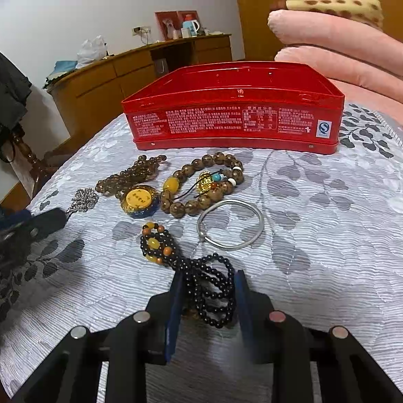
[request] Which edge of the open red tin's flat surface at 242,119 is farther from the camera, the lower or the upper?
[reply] Lower.
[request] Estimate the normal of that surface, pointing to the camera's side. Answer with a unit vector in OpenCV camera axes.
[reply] x=-0.24, y=0.70, z=-0.67
